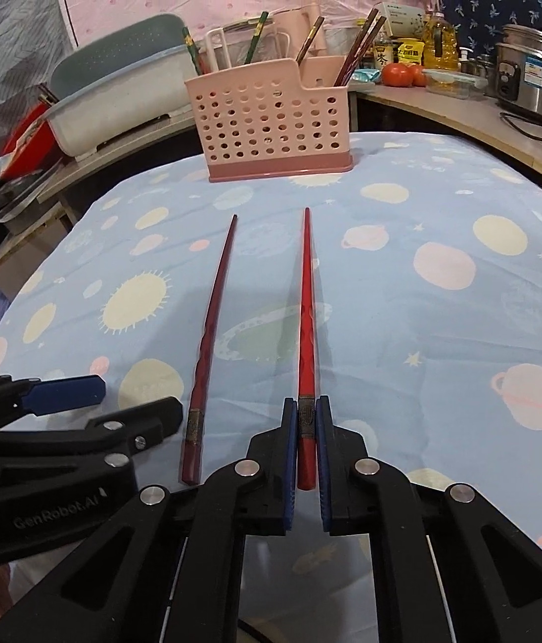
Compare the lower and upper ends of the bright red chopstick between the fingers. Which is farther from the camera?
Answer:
Upper.
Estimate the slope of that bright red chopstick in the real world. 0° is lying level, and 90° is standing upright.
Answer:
8 degrees.
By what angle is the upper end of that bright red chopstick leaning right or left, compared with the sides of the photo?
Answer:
0 degrees.
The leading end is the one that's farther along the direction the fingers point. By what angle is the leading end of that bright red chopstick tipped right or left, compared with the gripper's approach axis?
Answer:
0 degrees.
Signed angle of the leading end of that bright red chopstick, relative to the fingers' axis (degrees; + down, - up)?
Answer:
-29
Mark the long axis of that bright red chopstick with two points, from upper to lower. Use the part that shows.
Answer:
column 307, row 207 and column 308, row 489
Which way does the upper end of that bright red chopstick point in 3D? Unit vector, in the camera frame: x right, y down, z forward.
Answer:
x=0.09, y=-0.66, z=0.75
